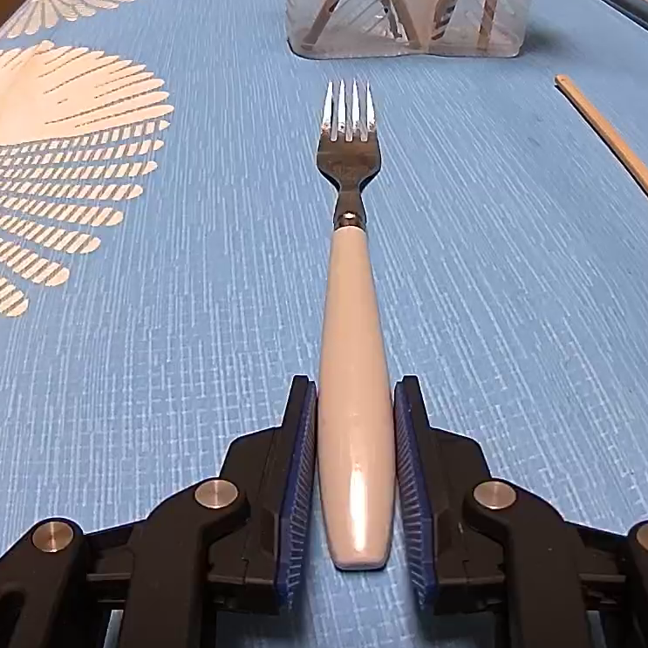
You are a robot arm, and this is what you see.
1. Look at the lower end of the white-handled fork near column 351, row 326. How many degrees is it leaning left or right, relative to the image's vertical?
1° right.
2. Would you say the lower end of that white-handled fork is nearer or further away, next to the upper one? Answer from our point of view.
Nearer.
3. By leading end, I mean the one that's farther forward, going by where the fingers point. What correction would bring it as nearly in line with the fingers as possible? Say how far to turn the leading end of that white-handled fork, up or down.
Turn it 26° down.
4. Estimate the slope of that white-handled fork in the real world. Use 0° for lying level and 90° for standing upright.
4°.
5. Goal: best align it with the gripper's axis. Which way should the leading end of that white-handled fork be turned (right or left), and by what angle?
Turn it 1° right.
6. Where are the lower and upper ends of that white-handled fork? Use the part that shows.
column 357, row 569 and column 347, row 82
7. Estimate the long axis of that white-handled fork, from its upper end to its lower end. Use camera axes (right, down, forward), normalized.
x=-0.02, y=0.74, z=-0.67
